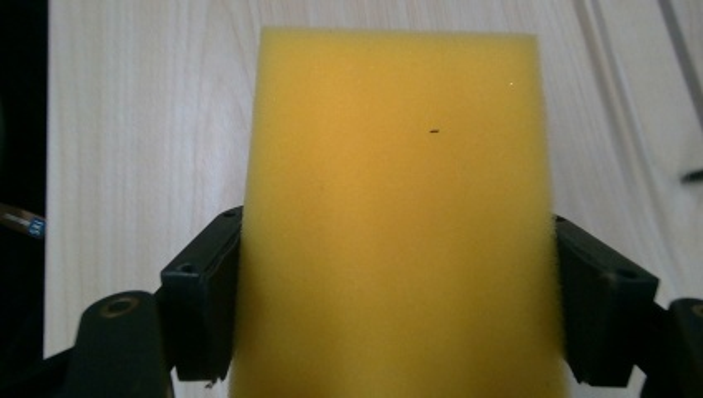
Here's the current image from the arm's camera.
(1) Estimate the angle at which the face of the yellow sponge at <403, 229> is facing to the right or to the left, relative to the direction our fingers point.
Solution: 0°
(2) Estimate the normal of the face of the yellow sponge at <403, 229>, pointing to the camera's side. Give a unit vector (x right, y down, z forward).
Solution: [0.00, -0.17, -0.99]
